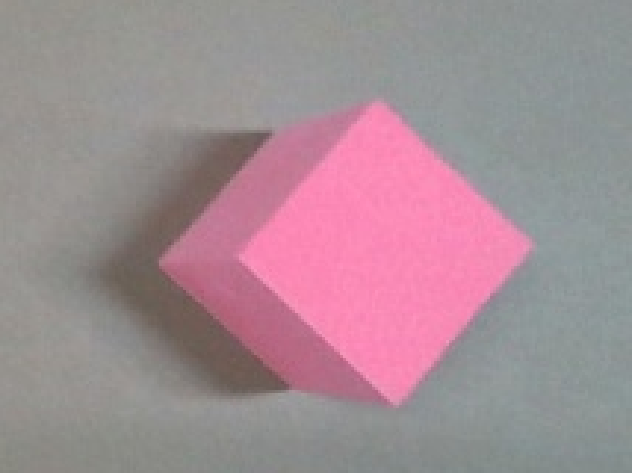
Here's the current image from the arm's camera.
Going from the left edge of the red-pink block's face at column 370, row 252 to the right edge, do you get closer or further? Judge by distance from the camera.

Further

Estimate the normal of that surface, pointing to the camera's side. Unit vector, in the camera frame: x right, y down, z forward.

[0.44, -0.04, -0.90]

